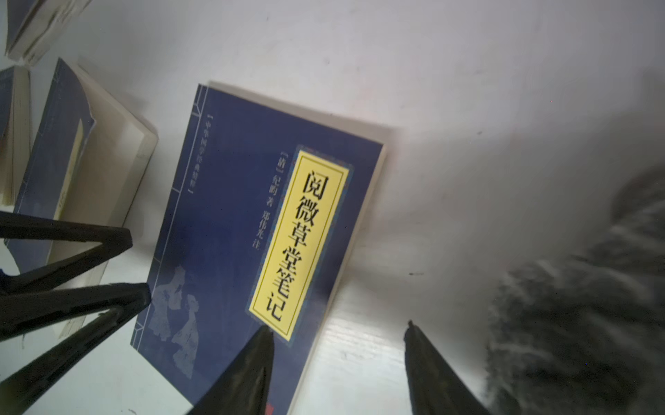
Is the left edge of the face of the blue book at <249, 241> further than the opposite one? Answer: yes
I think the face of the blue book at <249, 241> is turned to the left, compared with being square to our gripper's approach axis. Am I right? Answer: yes
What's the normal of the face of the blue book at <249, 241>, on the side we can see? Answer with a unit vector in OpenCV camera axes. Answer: (-0.30, 0.03, -0.95)
